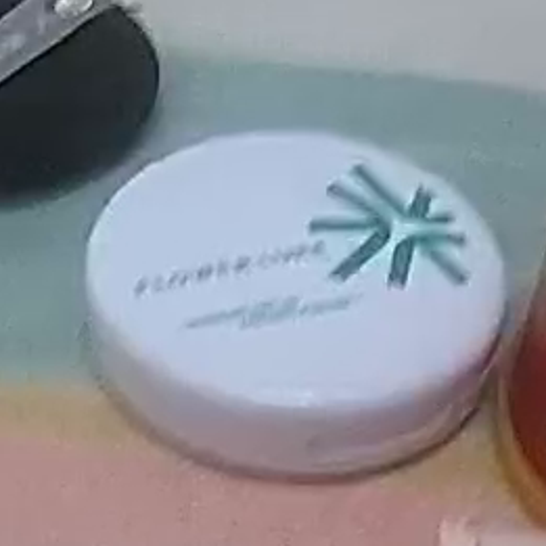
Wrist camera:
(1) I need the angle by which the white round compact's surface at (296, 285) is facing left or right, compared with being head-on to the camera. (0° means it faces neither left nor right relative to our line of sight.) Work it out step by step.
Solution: Normal (right, down, forward): [0.06, -0.71, -0.70]
Result: right by 6 degrees
